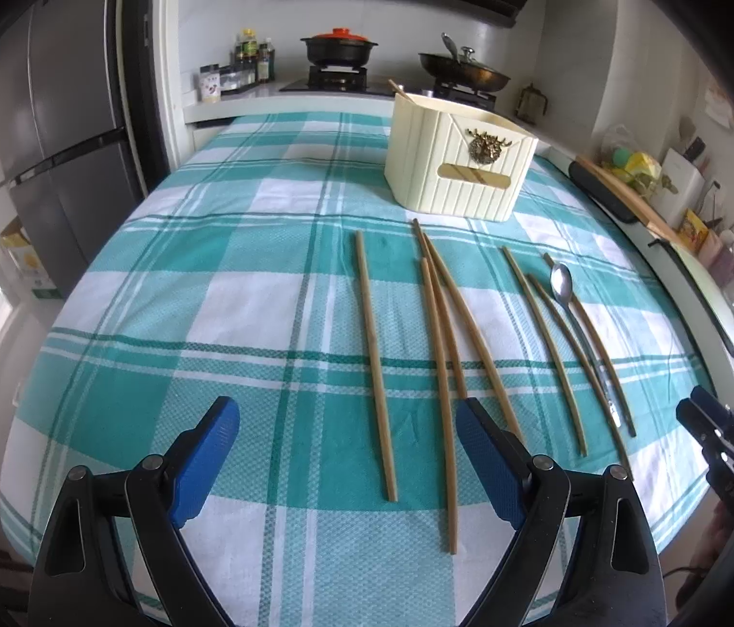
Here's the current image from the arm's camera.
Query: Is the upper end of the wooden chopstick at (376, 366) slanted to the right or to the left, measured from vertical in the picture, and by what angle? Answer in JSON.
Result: {"direction": "left", "degrees": 7}
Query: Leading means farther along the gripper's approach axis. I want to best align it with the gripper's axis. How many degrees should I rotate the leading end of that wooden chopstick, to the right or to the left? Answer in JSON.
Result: {"turn": "right", "degrees": 4}
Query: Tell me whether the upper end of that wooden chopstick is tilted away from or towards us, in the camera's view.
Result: Away.
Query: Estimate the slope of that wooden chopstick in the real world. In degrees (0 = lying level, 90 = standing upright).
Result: 1 degree.
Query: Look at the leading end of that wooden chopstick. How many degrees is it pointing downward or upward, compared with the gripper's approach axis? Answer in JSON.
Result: {"direction": "up", "degrees": 35}
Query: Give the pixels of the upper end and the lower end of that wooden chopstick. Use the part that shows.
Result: (356, 230) and (391, 502)
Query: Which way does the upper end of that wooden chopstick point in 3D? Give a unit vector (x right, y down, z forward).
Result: x=-0.10, y=-0.76, z=0.64
